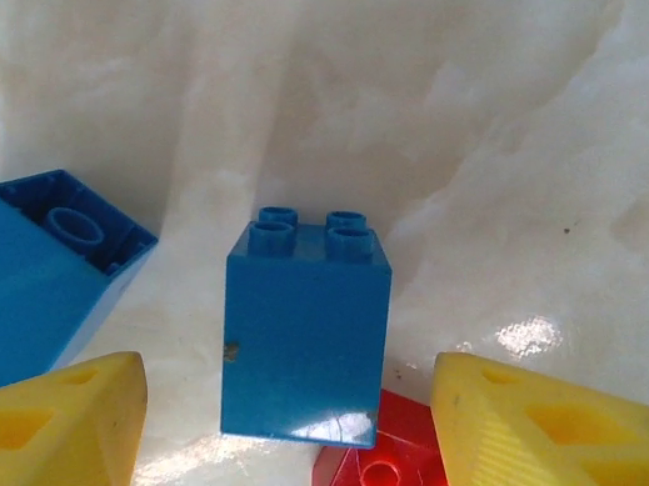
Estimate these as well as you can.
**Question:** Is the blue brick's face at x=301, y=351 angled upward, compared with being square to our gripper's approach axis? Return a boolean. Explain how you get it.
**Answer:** Normal (right, down, forward): [0.01, 0.23, -0.97]
Fingers: [-0.07, -0.53, 0.85]
Result: true

